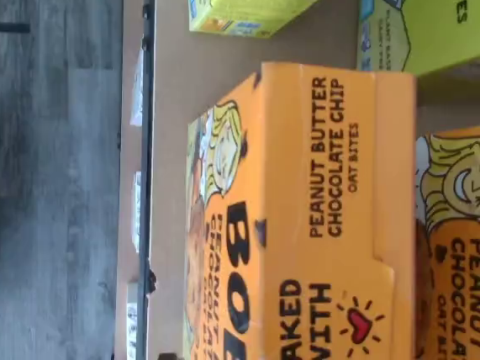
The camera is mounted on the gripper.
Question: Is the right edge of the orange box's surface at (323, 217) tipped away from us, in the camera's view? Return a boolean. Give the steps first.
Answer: Normal (right, down, forward): (0.22, 0.00, -0.98)
Result: True

